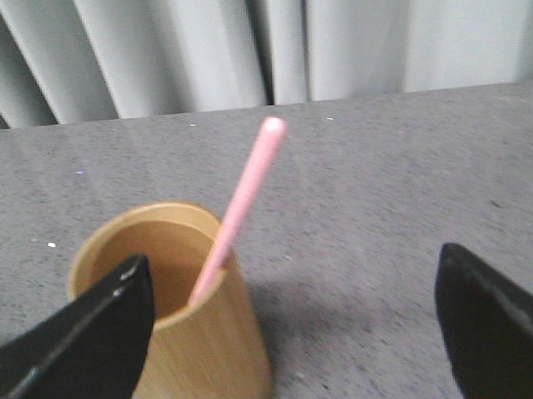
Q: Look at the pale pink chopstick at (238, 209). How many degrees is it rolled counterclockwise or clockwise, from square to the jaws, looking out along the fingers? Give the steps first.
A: Ends: lower (193, 307); upper (280, 118)
Axis, upper to lower (right, down, forward): (-0.33, 0.65, 0.69)
Fingers: (0.05, -0.44, 0.90)
Result: 24 deg clockwise
